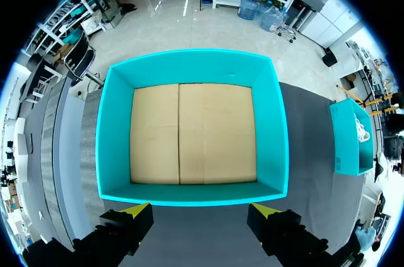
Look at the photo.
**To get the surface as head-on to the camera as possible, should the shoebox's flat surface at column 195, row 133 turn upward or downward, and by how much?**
Turn it 9 degrees down.

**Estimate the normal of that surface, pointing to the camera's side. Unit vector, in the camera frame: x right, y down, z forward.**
[0.03, -0.16, -0.99]

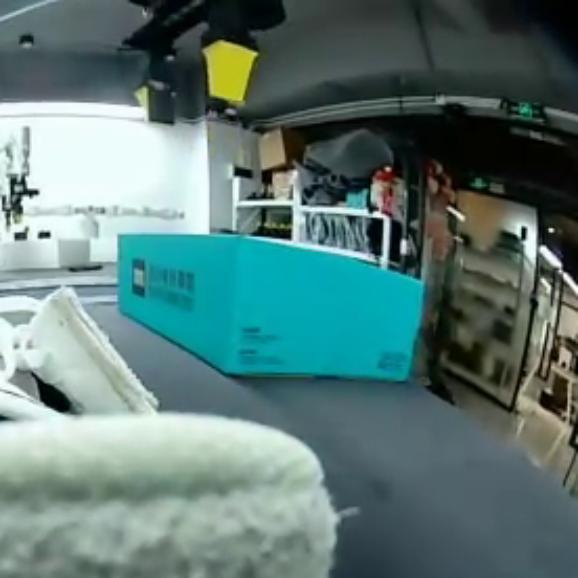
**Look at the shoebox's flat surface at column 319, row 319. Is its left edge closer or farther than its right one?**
Closer.

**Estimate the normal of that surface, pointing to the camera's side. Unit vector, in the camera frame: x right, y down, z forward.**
[0.60, 0.15, -0.78]

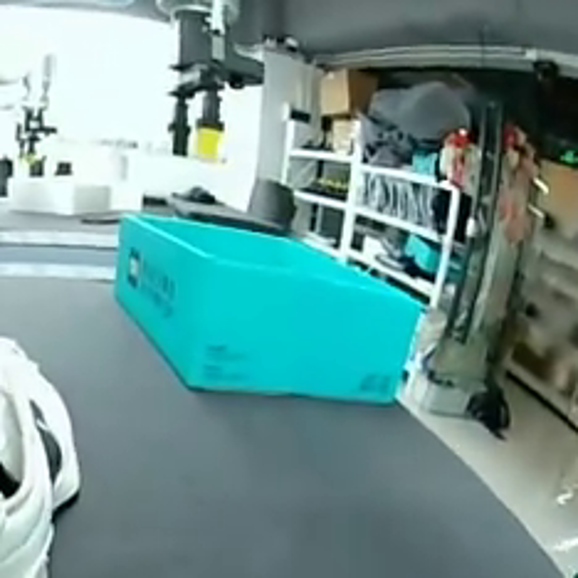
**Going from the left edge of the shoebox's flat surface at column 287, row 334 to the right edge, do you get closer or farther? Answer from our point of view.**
Farther.

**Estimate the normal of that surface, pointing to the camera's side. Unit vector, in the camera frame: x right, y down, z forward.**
[0.49, 0.27, -0.83]

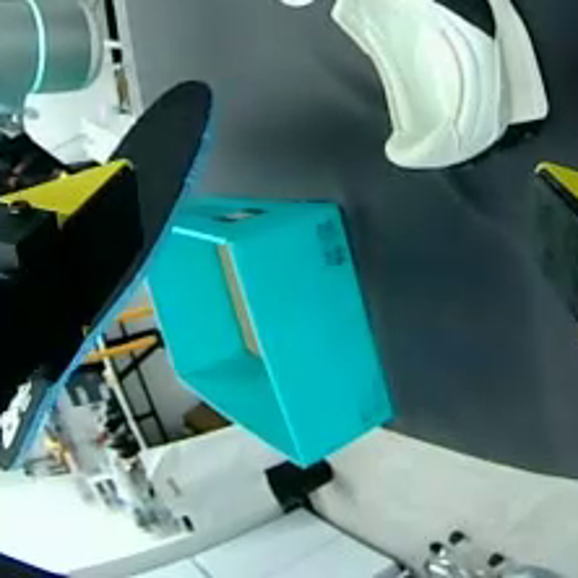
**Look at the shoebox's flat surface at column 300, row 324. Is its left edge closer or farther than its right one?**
Closer.

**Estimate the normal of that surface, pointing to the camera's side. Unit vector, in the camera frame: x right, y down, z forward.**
[0.55, 0.13, -0.82]

